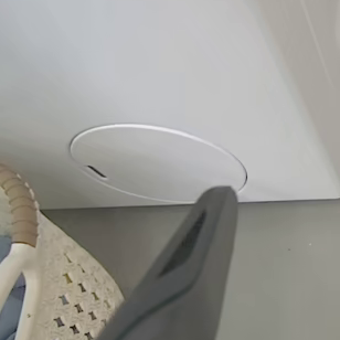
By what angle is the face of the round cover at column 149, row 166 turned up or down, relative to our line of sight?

67 deg down

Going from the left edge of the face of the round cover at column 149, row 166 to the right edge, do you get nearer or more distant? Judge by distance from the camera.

Nearer

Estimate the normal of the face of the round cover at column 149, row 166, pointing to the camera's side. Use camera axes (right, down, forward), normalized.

[-0.20, 0.90, -0.38]

